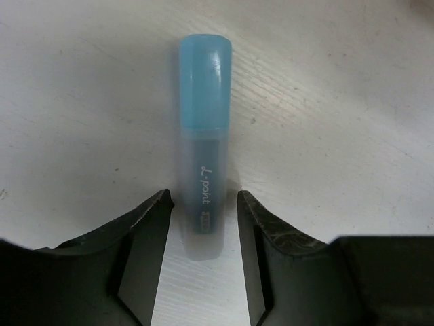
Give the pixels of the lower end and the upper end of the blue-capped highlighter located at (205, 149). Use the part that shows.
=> (203, 259) and (206, 34)
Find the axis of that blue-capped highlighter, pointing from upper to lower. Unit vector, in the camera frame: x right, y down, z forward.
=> [-0.03, 0.93, 0.37]
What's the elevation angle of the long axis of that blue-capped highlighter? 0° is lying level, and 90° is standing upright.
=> 4 degrees
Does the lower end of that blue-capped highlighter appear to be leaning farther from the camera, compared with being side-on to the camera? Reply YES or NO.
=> YES
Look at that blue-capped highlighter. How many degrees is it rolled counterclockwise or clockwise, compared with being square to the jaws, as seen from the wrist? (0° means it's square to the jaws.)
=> 2 degrees CW
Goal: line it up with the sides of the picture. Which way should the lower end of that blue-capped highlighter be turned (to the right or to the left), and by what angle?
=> Turn it 1 degree right
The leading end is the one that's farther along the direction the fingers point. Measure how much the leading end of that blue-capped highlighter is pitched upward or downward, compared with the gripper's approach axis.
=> 62 degrees up
